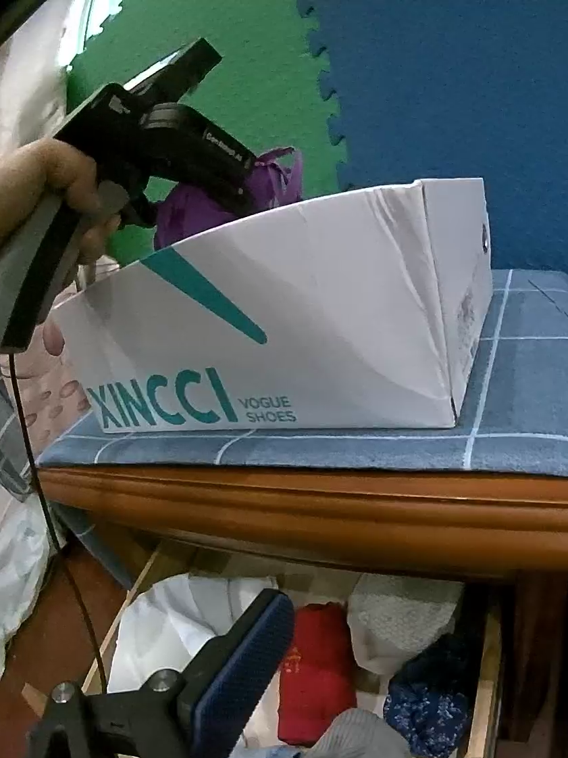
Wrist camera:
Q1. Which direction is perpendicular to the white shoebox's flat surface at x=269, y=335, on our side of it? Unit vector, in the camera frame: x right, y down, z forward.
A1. [-0.47, 0.50, -0.73]

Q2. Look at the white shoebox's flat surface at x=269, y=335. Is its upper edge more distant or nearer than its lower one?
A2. nearer

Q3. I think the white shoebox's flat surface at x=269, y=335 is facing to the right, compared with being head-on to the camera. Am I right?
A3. no

